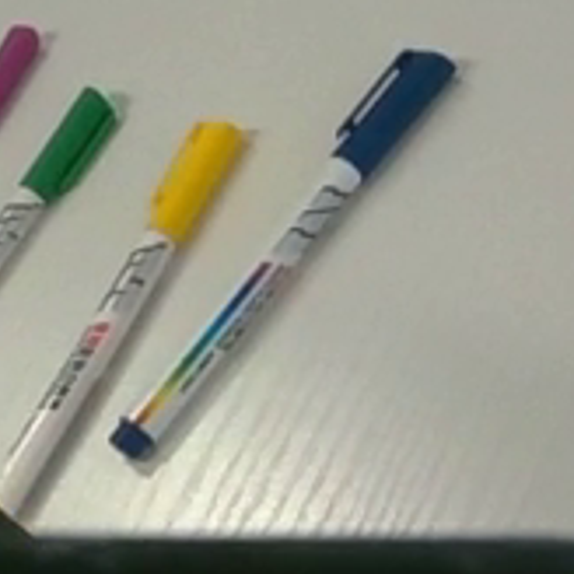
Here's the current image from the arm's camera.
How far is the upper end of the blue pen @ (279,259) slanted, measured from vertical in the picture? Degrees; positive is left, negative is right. -37
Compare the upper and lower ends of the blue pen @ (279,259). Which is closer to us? Lower.
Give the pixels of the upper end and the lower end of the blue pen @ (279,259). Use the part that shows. (437,52) and (128,457)
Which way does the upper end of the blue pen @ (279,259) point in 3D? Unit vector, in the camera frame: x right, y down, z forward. [0.57, -0.77, 0.28]
